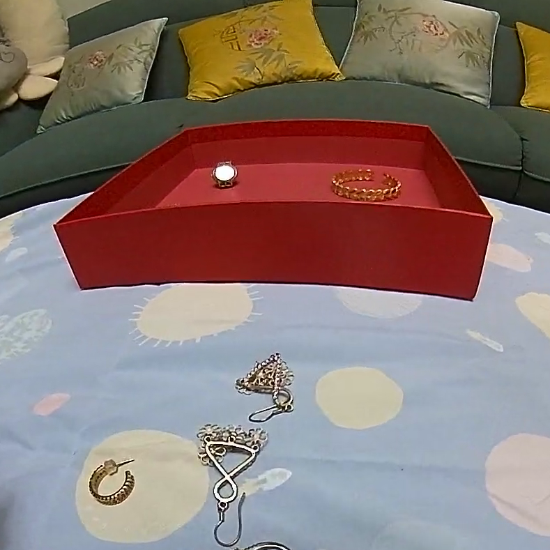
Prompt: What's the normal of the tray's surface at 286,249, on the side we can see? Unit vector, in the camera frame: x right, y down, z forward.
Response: (-0.17, 0.54, -0.82)

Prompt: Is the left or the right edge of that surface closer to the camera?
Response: right

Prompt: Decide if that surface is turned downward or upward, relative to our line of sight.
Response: down

